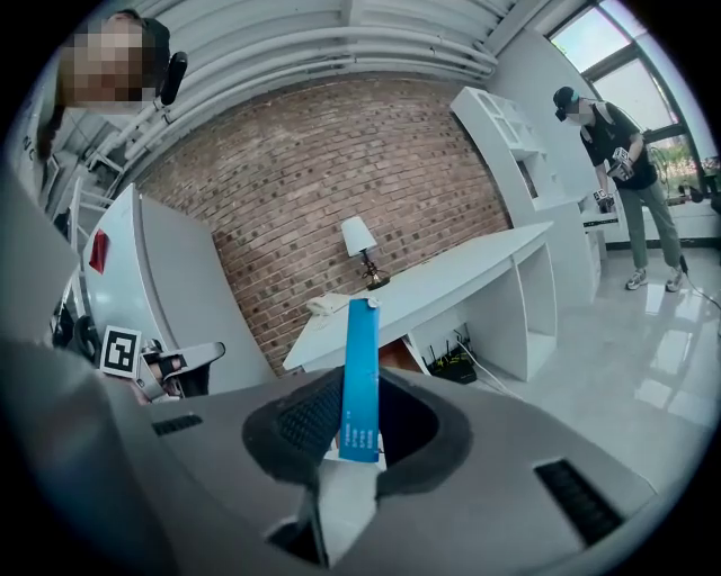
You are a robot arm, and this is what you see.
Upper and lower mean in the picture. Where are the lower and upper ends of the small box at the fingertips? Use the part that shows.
column 358, row 461 and column 363, row 298

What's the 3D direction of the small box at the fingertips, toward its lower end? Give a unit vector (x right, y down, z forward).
(-0.03, 0.86, -0.51)

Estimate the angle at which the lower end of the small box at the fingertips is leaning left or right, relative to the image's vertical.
Left by 2 deg

